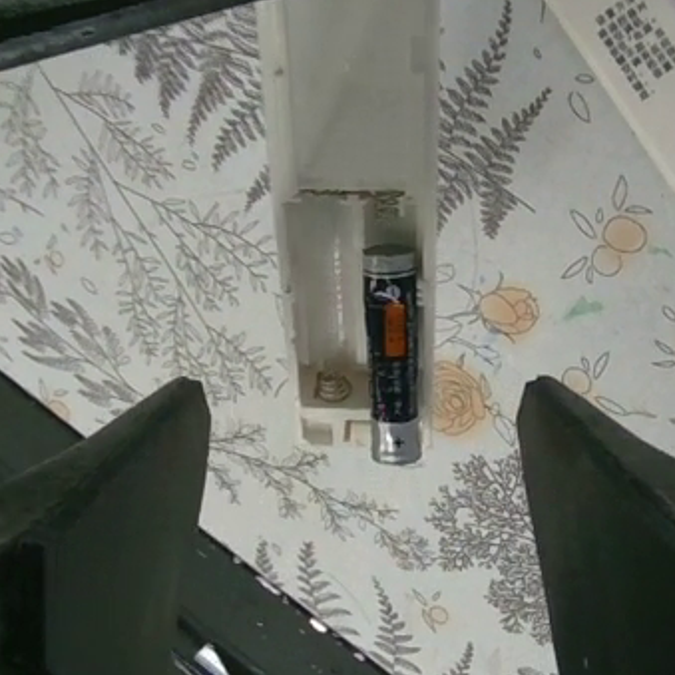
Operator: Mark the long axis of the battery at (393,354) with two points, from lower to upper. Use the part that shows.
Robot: (395,465) and (391,245)
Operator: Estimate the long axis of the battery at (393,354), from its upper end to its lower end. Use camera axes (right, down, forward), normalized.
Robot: [0.04, 0.92, 0.39]
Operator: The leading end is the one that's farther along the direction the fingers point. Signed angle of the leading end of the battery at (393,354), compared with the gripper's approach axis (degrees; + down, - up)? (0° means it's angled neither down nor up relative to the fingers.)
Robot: -60
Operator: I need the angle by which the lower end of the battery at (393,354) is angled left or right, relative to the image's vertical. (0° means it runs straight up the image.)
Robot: Right by 1°
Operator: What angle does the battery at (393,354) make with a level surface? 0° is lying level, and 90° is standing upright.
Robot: 3°
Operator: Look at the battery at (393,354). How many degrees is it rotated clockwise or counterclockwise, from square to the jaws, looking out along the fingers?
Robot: Counterclockwise by 1°
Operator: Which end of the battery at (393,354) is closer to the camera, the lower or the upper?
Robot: The upper end
